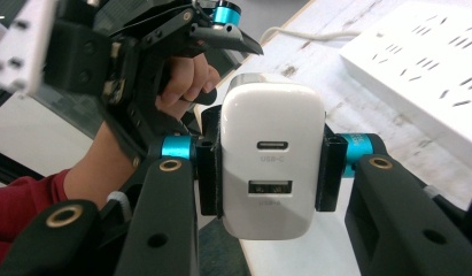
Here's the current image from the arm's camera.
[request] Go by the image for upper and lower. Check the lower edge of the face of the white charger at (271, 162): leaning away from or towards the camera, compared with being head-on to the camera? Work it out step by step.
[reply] Normal (right, down, forward): x=-0.04, y=0.25, z=-0.97
Result: Away from the camera.
